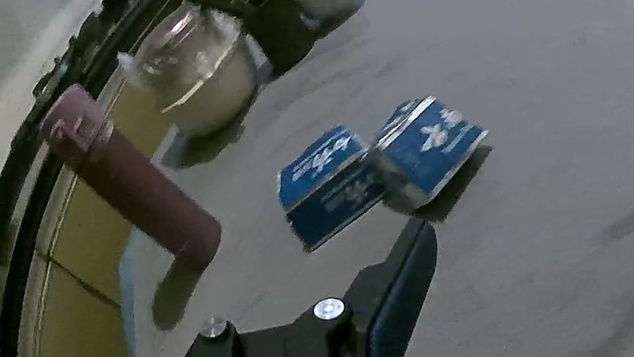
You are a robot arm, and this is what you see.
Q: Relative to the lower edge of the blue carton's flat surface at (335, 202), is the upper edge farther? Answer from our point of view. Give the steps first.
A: Normal (right, down, forward): x=0.02, y=0.40, z=-0.92
Result: Nope.
